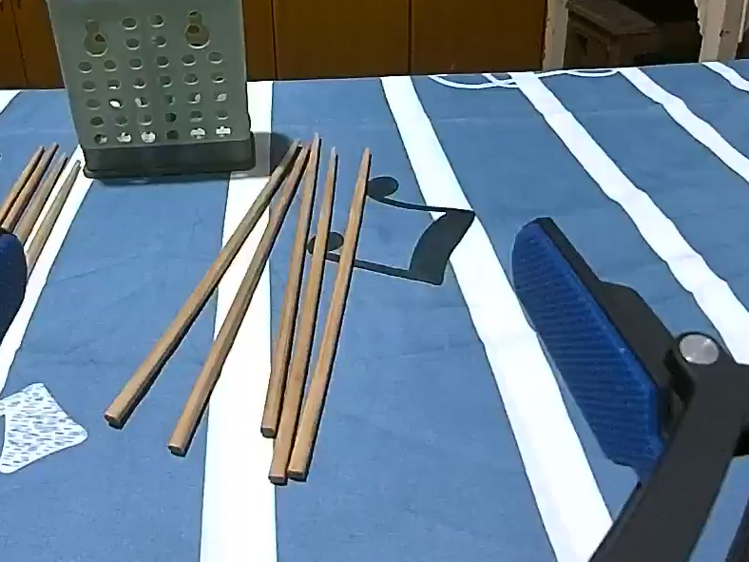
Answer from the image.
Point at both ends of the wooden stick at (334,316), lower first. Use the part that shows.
(295,479) and (367,149)
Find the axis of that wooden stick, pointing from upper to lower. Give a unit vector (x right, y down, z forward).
(-0.09, 0.68, -0.72)
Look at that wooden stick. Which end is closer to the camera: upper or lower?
Lower.
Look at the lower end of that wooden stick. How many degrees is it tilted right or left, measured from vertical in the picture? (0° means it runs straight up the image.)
12° left.
